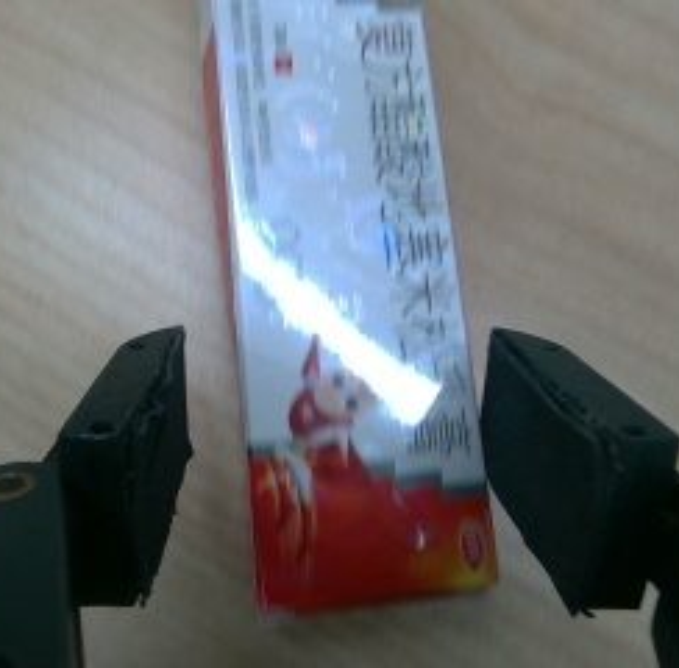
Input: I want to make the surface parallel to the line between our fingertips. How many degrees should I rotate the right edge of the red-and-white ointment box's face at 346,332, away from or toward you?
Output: Turn it toward me by 3 deg.
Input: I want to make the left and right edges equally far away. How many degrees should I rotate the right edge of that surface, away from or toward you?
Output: Turn it toward me by 10 deg.
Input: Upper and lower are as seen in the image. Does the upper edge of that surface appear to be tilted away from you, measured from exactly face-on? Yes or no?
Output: Yes.
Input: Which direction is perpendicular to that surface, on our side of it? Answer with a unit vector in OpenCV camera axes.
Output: [0.15, -0.15, -0.98]
